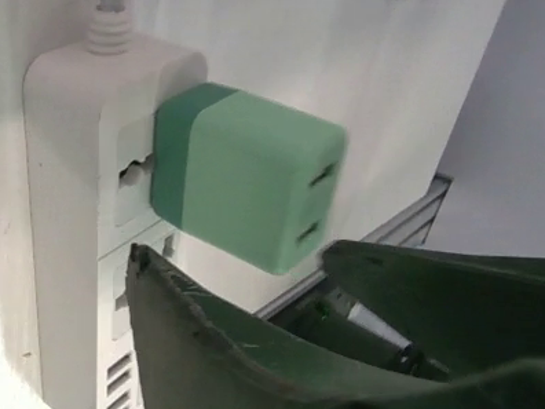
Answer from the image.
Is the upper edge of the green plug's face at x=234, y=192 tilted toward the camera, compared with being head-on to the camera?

Yes

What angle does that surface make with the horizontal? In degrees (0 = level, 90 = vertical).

87°

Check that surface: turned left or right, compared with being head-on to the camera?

Left

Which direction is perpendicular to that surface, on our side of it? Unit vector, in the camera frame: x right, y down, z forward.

(-0.45, 0.38, -0.81)

